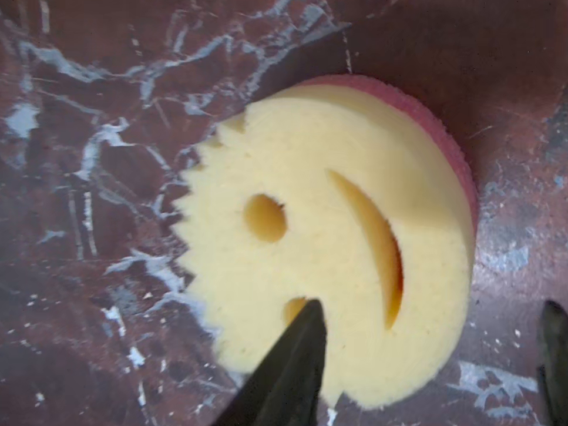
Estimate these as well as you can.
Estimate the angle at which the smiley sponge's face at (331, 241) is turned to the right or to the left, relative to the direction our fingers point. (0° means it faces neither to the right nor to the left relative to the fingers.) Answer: left by 13°
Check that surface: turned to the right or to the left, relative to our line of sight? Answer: left
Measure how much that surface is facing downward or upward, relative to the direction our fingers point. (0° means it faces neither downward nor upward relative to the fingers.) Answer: up by 16°
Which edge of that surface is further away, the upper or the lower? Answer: lower
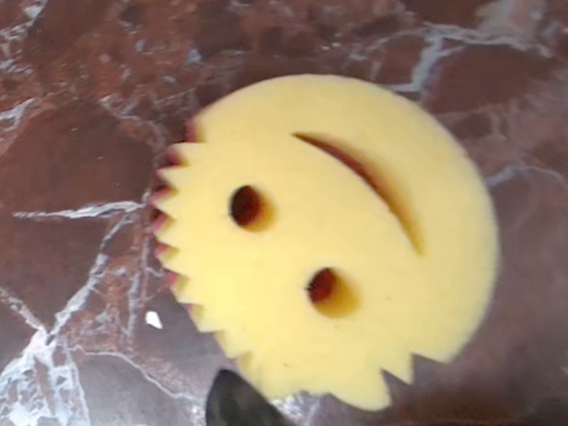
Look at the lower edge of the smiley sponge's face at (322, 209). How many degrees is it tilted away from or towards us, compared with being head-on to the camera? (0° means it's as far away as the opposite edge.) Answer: away by 4°
